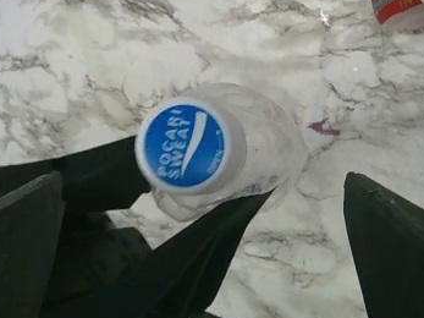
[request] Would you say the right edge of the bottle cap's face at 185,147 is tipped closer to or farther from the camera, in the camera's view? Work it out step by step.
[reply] Normal (right, down, forward): [-0.15, -0.07, -0.99]
Result: closer
